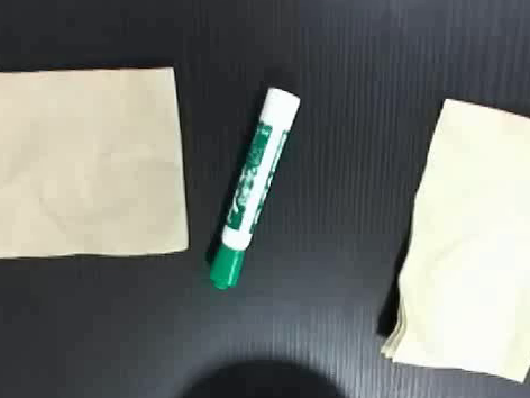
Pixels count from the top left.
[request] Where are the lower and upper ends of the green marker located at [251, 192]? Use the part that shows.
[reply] [218, 288] and [285, 91]
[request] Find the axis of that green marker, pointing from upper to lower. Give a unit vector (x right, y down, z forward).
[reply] [-0.33, 0.92, 0.19]
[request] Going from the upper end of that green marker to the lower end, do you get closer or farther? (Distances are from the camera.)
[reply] Farther.
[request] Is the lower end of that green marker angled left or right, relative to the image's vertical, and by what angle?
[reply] 19 deg left.
